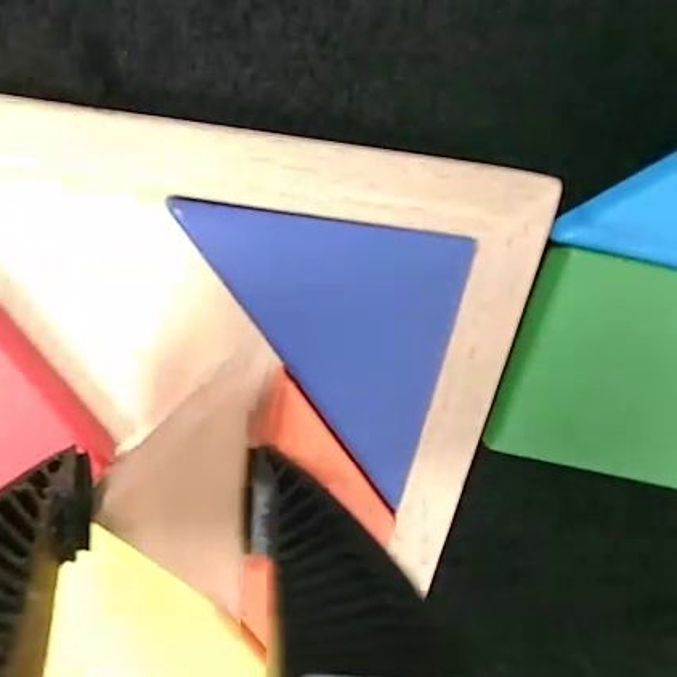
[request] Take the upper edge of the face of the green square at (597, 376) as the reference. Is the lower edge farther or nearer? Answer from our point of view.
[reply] farther
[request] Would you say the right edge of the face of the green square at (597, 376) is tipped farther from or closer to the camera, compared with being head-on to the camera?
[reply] farther
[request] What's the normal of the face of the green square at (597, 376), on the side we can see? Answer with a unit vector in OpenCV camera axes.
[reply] x=0.08, y=0.31, z=-0.95
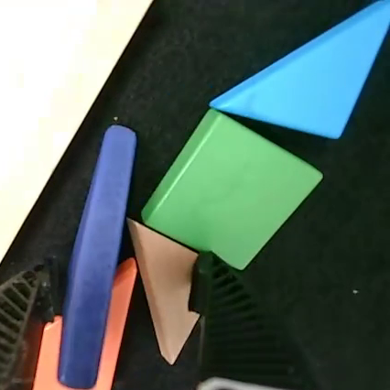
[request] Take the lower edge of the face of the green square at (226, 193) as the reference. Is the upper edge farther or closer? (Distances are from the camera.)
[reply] closer
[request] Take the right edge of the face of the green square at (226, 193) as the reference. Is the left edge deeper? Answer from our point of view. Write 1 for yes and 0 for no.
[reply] 0
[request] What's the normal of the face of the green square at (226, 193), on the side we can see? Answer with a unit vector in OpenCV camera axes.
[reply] x=0.24, y=0.33, z=-0.91
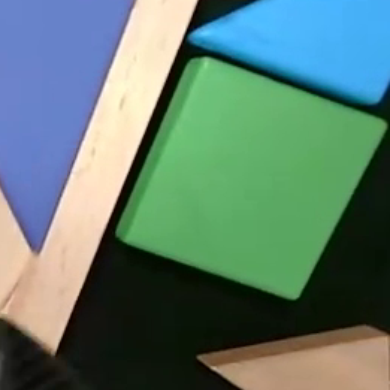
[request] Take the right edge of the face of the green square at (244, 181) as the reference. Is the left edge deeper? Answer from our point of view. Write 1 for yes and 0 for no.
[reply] 0
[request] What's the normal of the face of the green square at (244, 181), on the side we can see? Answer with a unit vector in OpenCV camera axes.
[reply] x=0.28, y=0.14, z=-0.95
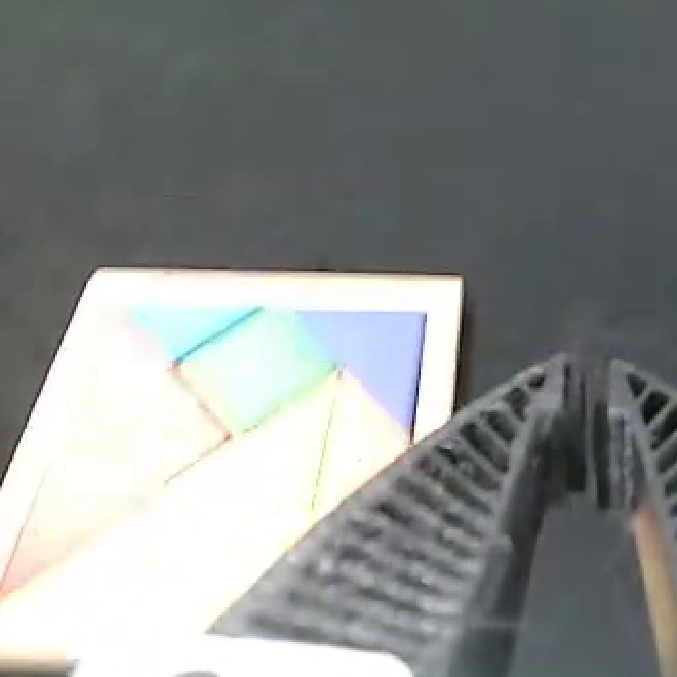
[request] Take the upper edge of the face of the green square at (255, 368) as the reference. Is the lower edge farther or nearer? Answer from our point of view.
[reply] nearer
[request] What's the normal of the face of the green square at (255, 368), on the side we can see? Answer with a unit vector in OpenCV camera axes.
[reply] x=-0.16, y=-0.53, z=-0.83
